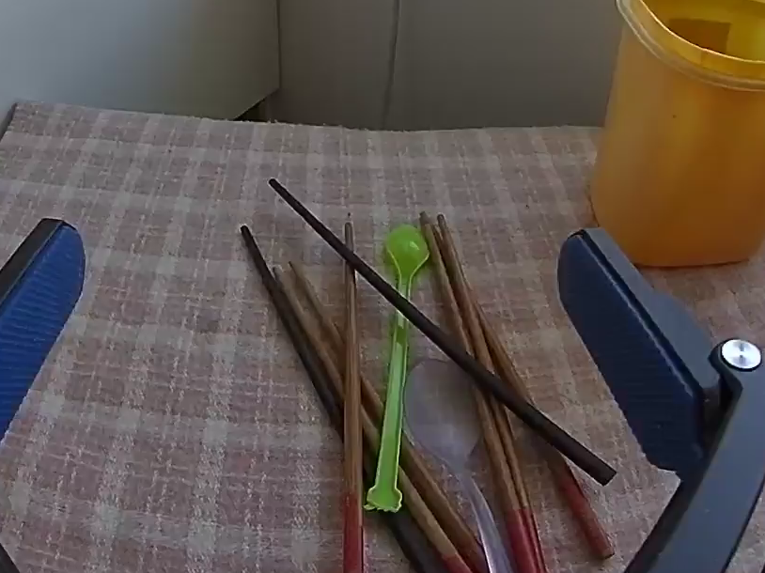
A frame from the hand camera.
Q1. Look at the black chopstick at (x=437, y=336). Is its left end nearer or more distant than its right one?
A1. more distant

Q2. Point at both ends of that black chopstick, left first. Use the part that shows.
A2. (x=270, y=179) and (x=610, y=479)

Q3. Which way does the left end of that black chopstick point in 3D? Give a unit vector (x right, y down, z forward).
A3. (-0.66, -0.62, 0.43)

